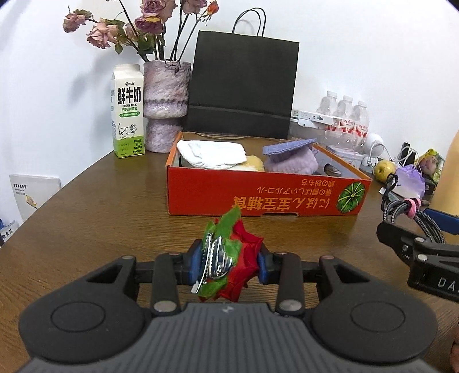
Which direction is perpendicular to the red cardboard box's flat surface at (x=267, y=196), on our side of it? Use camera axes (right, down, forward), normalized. [0.13, 0.48, -0.87]
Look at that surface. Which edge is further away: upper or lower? the lower edge
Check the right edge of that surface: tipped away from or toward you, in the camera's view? away from me
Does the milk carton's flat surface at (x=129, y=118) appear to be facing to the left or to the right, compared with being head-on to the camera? to the right
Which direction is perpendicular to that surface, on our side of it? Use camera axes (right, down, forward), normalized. [0.62, 0.37, -0.69]
